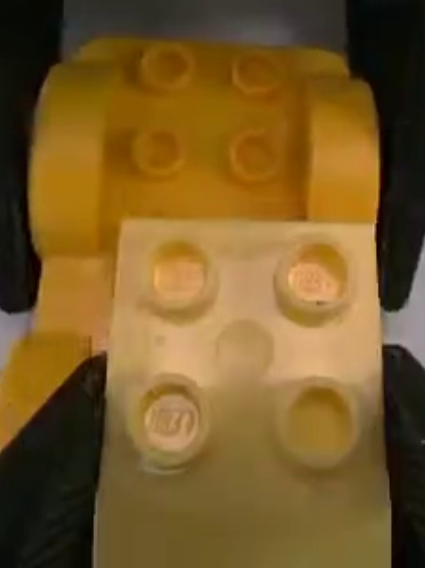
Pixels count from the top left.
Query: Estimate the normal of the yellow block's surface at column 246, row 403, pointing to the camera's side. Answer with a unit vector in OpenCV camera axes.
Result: (-0.05, -0.20, -0.98)
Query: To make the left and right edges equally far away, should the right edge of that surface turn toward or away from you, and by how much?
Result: Turn it 1 degree away from me
